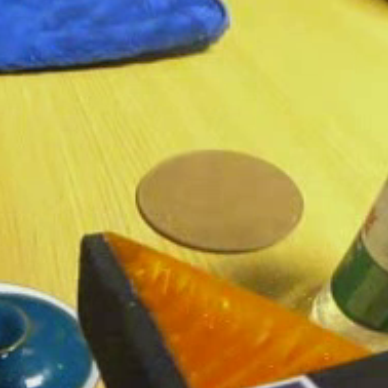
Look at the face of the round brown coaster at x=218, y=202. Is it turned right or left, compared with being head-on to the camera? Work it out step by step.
Normal (right, down, forward): x=0.16, y=-0.73, z=-0.67
Result: Right.
